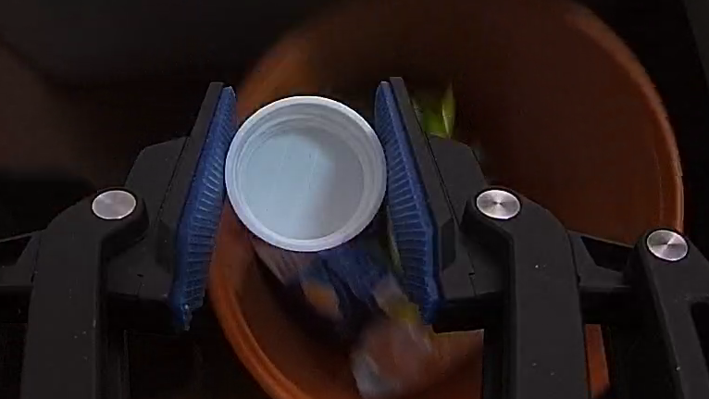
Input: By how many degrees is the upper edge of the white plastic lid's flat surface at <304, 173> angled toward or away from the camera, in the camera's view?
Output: 5° toward
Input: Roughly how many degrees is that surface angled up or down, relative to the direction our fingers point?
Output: 32° up
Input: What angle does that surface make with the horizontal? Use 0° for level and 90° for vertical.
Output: 13°
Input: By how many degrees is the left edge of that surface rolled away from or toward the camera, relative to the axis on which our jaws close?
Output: 3° away
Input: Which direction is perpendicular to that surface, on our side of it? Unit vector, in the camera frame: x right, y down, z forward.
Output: (0.05, 0.13, -0.99)
